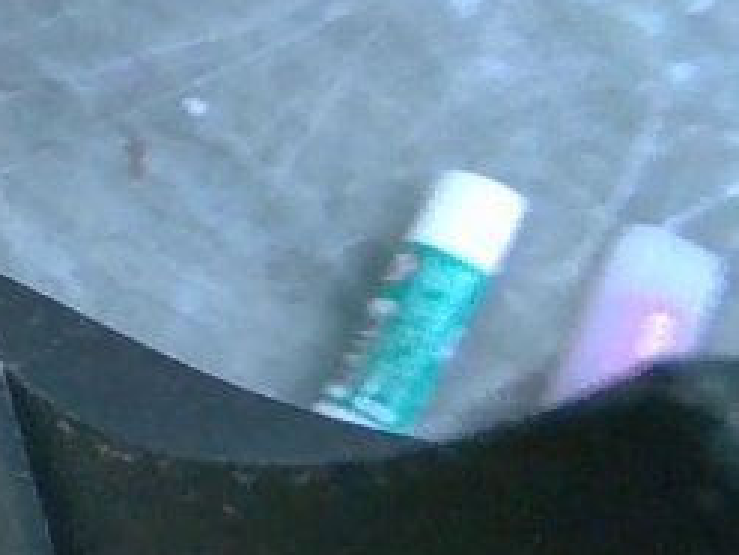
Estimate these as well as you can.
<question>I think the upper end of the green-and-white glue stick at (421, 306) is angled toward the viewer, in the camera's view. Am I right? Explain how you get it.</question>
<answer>Ends: upper (487, 179); lower (355, 430)
Axis, lower to upper (right, down, forward): x=0.43, y=-0.88, z=0.20
Result: No.</answer>
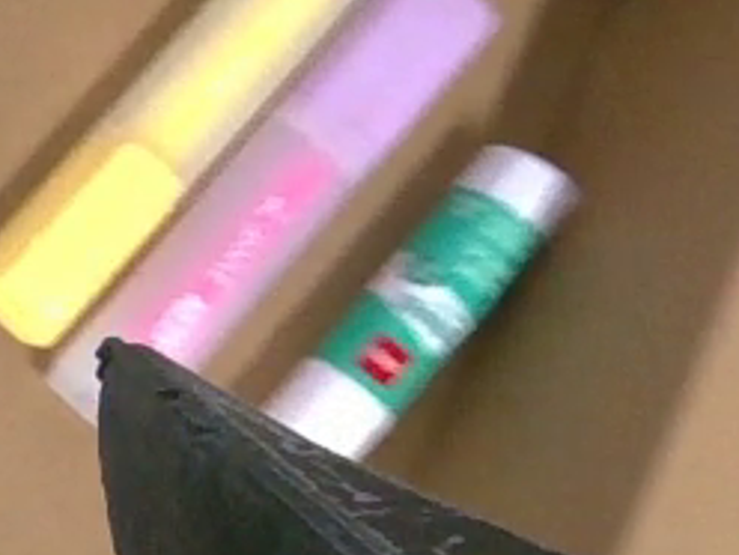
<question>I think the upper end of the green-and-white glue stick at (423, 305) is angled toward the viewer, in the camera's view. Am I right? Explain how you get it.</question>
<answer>Ends: upper (542, 158); lower (310, 444)
Axis, lower to upper (right, down, forward): x=0.58, y=-0.77, z=0.25
Result: No.</answer>
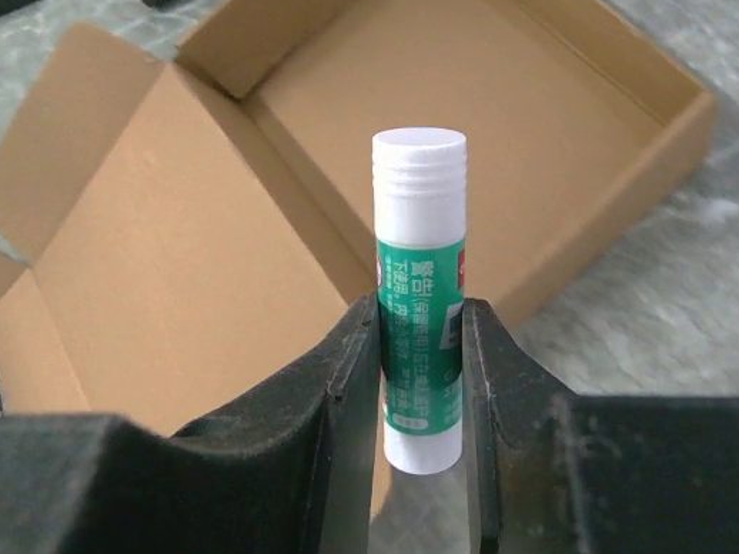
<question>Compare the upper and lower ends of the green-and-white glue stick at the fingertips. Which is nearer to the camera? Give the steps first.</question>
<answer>Ends: upper (415, 127); lower (428, 474)
Axis, lower to upper (right, down, forward): x=-0.06, y=-0.92, z=-0.39
Result: The upper end.</answer>
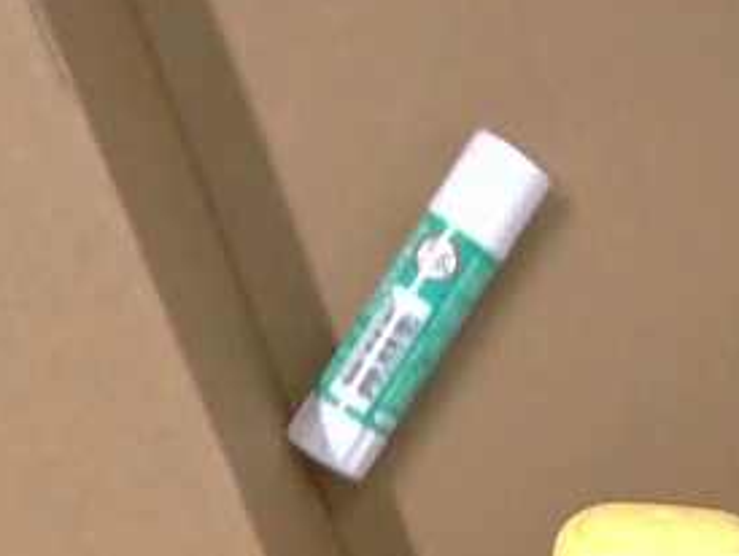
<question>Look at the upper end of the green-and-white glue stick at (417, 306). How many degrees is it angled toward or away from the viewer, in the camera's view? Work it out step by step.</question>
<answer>Ends: upper (515, 147); lower (321, 462)
Axis, lower to upper (right, down, forward): x=0.53, y=-0.85, z=0.00
Result: 0°.</answer>
